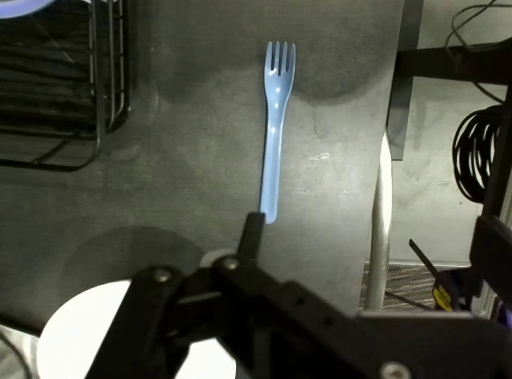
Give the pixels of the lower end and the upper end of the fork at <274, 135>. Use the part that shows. <266, 223> and <282, 42>
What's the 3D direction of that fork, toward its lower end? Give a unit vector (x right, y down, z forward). (-0.07, 0.95, 0.30)
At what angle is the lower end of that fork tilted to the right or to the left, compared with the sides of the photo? to the left by 5 degrees
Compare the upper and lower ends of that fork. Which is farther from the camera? the lower end
